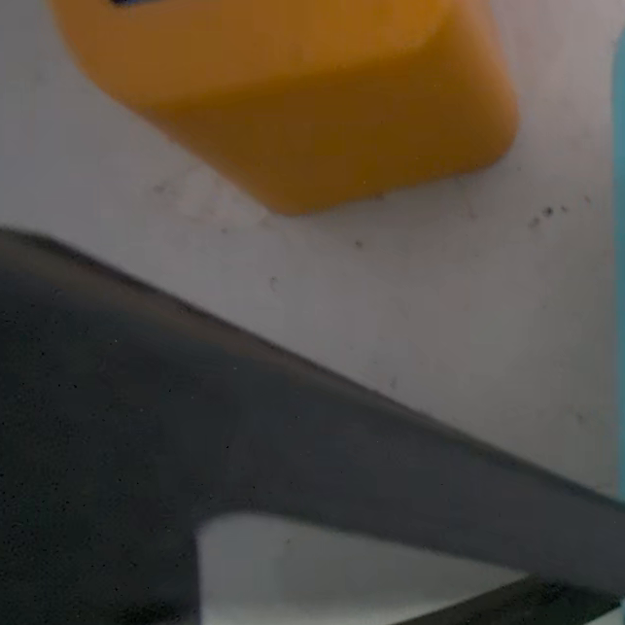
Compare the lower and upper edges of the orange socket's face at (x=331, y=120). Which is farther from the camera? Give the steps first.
Normal (right, down, forward): [0.19, 0.91, -0.38]
Result: the lower edge
